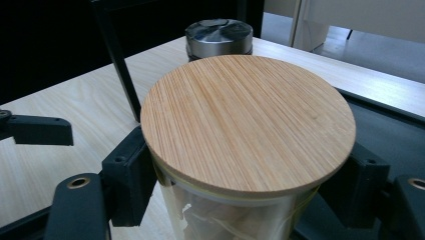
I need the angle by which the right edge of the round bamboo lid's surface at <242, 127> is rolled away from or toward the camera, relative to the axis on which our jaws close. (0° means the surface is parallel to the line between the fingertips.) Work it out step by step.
Normal (right, down, forward): x=-0.01, y=-0.73, z=-0.68
Line between the fingertips: x=1.00, y=0.01, z=0.01
Result: 1° toward
